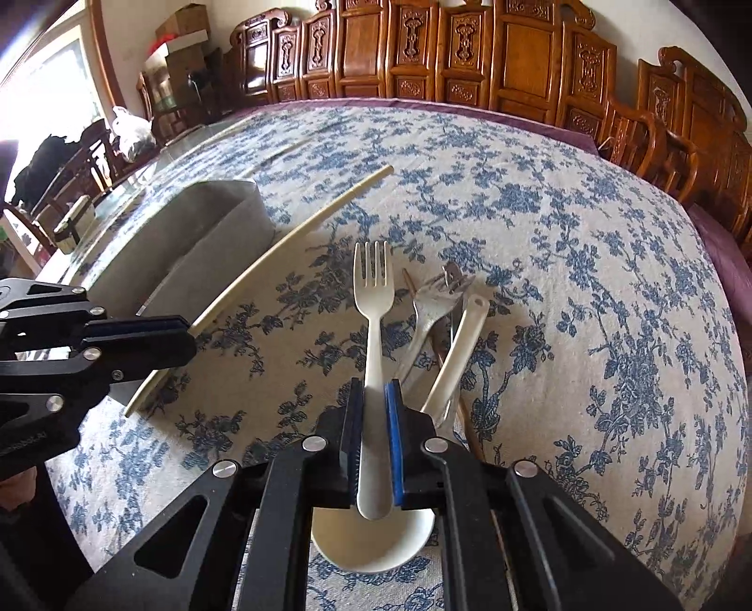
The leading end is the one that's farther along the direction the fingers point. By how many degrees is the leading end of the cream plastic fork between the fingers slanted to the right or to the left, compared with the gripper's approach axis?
0°.

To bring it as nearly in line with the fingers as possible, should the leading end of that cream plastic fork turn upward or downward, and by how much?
Turn it down by 25°.

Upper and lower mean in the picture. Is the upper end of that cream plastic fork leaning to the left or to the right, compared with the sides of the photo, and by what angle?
0°.

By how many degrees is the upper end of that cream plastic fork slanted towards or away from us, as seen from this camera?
Away by 48°.

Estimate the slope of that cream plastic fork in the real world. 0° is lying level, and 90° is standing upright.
15°.

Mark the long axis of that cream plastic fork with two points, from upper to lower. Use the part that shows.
(374,242) and (375,520)

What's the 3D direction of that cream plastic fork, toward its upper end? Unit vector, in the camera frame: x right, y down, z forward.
(-0.01, -0.62, 0.79)

